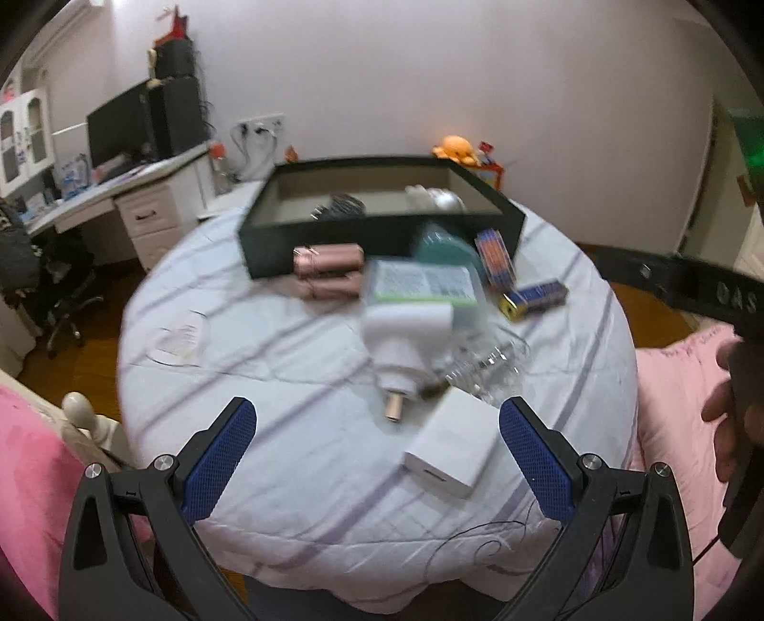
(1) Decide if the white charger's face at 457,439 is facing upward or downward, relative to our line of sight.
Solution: up
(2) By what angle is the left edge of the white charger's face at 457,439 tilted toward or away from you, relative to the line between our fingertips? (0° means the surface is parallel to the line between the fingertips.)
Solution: 0 degrees
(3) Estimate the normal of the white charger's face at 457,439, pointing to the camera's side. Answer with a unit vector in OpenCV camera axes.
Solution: x=0.02, y=-0.74, z=-0.67
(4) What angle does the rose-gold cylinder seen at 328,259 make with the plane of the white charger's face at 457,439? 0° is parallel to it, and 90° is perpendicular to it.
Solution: 1 degree
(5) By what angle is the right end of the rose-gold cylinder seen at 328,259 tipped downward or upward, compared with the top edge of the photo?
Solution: up by 6 degrees
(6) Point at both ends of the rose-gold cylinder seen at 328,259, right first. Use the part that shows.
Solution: 363,256 and 293,263
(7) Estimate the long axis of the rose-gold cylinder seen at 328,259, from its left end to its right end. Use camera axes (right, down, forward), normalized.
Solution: x=0.98, y=-0.12, z=0.18
